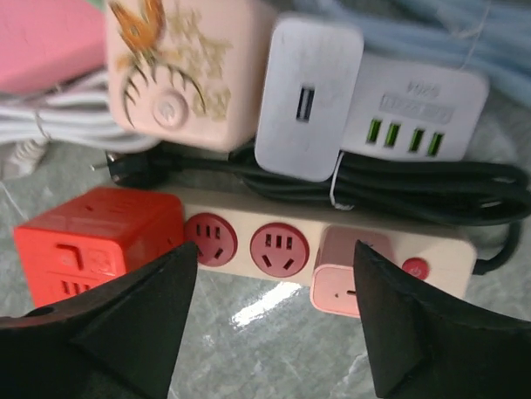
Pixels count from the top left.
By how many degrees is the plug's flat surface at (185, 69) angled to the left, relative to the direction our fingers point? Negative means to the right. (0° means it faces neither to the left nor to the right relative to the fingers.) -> 11
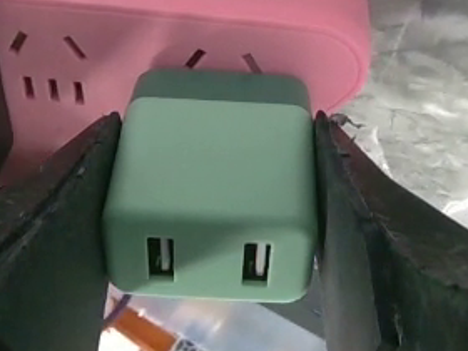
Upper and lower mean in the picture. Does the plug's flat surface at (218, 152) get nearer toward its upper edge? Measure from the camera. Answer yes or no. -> No.
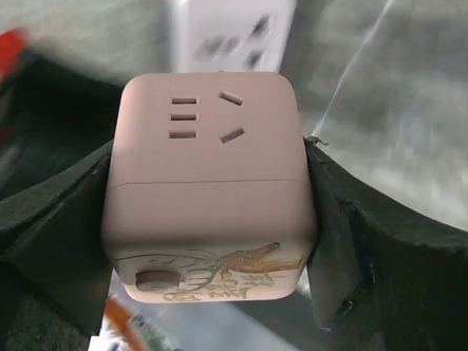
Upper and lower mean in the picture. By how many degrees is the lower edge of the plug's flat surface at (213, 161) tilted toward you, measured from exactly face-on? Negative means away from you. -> 30
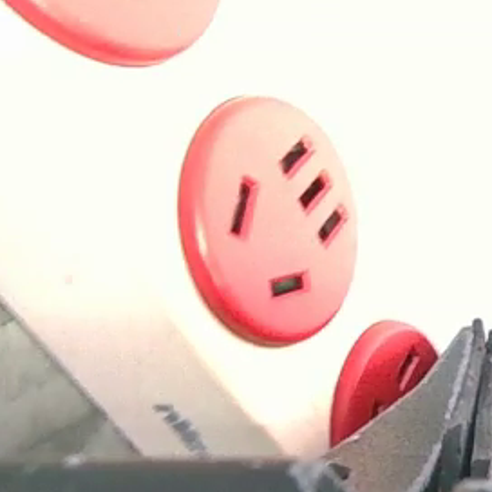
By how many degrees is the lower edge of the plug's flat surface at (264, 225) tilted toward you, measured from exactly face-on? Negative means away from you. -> 9
